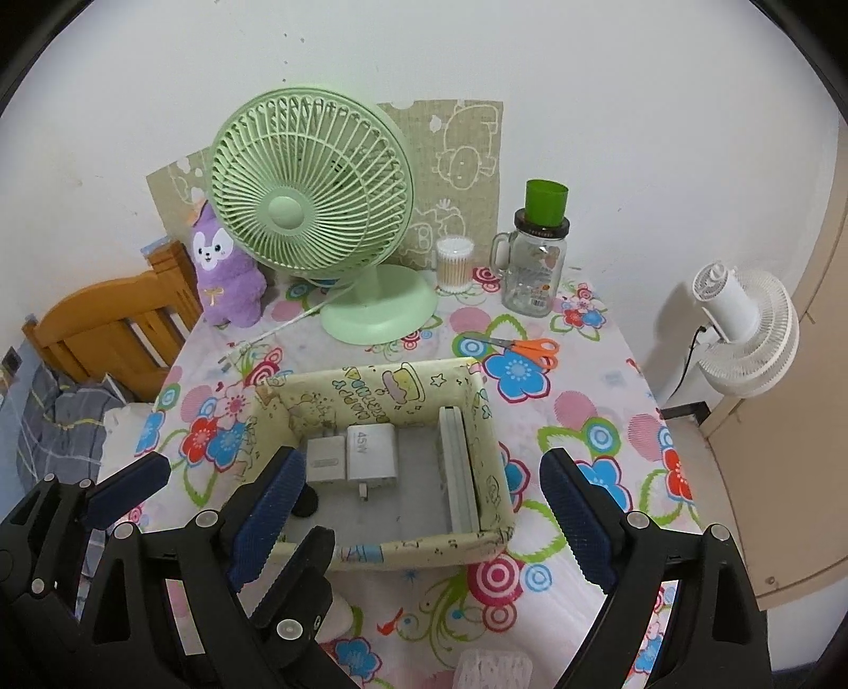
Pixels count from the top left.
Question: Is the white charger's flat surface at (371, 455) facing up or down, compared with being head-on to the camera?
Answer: up

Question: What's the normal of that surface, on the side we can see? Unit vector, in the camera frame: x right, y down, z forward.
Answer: [0.00, -0.65, -0.76]

